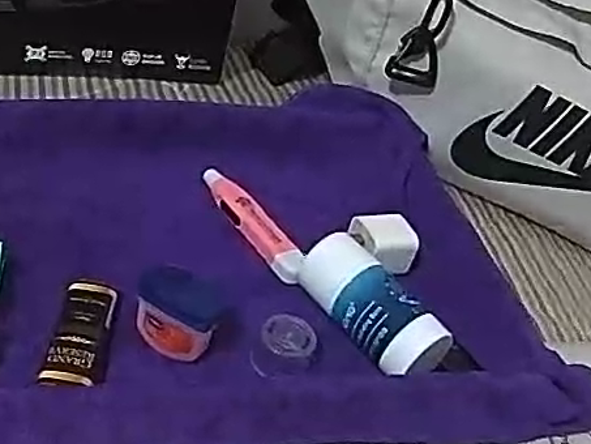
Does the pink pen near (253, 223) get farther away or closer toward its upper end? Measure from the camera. Farther away
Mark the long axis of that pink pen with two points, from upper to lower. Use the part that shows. (206, 171) and (299, 275)
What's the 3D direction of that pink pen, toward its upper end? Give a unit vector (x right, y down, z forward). x=-0.56, y=-0.60, z=0.57
